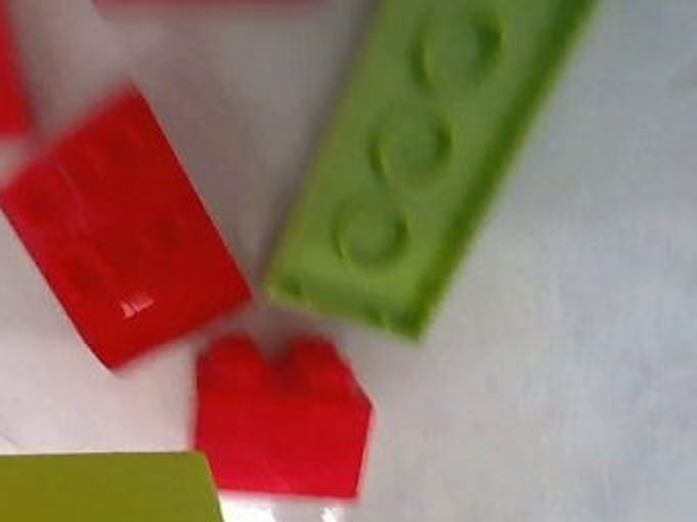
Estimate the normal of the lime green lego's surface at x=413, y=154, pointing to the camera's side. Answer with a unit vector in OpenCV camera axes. (0.14, 0.15, -0.98)
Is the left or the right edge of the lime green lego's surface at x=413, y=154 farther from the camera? the right edge
